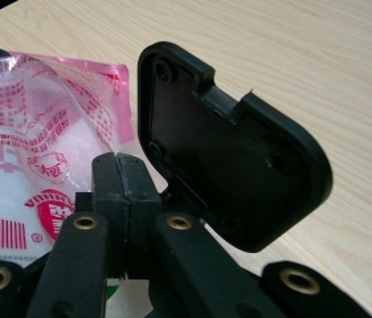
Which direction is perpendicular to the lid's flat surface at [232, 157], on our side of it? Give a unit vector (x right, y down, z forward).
x=-0.73, y=0.53, z=-0.43
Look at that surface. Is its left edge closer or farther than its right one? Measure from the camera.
Farther
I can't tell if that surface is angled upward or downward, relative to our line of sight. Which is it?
Downward
